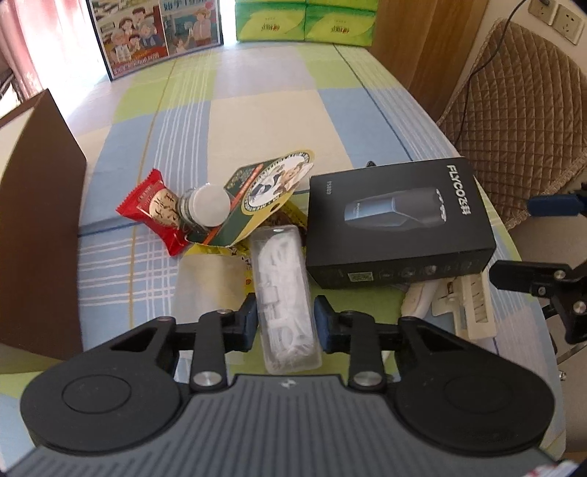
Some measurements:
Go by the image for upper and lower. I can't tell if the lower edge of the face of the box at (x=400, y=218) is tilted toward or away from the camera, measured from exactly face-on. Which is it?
toward
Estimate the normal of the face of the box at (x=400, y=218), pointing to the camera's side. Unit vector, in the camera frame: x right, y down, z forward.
x=-0.32, y=-0.45, z=-0.83
